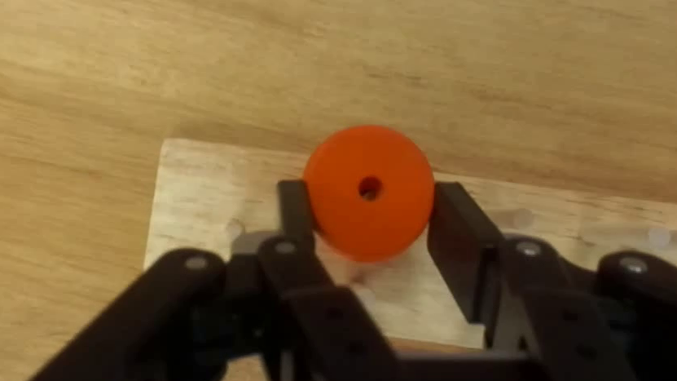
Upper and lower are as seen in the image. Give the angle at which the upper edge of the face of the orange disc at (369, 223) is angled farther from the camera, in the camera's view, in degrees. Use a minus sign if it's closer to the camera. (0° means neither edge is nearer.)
2

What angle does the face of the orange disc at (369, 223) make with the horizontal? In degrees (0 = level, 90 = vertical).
4 degrees

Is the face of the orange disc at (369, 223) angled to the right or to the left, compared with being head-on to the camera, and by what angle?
7 degrees to the right

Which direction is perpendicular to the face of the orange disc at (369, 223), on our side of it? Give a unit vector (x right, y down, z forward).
[0.08, -0.08, -0.99]

